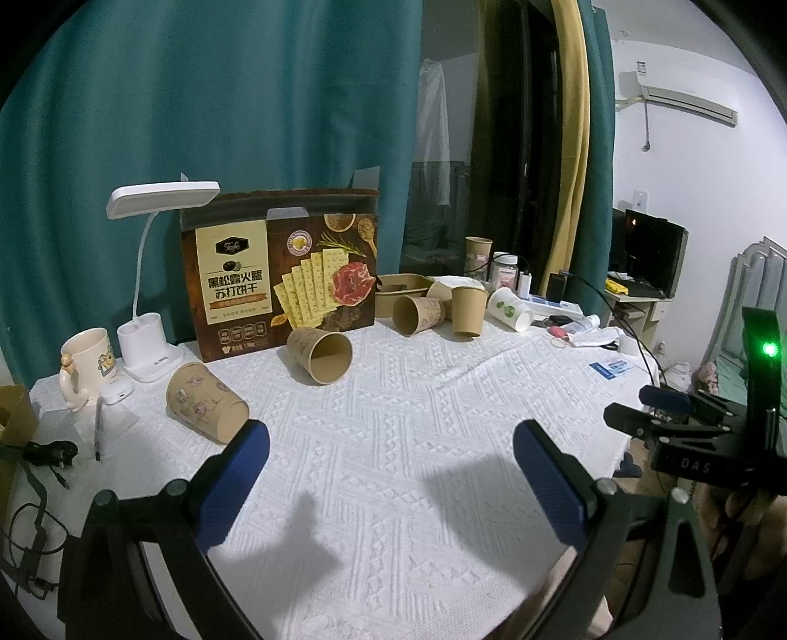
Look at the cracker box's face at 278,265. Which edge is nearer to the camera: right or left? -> The left edge
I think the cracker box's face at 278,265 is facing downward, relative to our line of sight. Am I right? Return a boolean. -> True
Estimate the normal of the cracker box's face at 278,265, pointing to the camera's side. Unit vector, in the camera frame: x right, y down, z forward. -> x=0.55, y=0.35, z=-0.76
